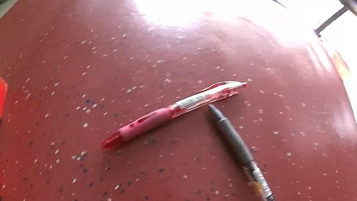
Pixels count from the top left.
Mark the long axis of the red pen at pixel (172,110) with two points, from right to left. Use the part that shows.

(246,82) and (102,148)

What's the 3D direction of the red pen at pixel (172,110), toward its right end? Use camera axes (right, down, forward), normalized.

[0.82, -0.38, 0.43]

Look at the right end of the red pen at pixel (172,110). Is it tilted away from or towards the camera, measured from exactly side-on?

away

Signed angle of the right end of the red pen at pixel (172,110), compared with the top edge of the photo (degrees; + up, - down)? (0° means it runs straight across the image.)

25

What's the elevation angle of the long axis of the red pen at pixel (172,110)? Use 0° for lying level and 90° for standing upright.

0 deg

